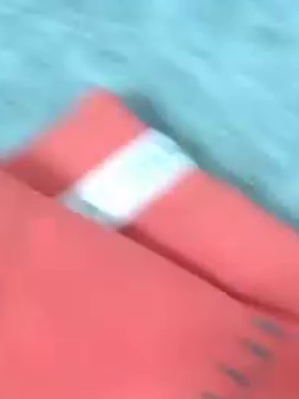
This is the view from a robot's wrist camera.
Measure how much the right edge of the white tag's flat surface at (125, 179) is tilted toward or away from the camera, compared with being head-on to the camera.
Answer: Away by 1°
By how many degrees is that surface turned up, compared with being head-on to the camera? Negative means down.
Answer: 5
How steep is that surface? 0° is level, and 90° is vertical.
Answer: 1°
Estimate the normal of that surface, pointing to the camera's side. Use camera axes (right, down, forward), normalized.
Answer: x=0.04, y=-0.06, z=-1.00
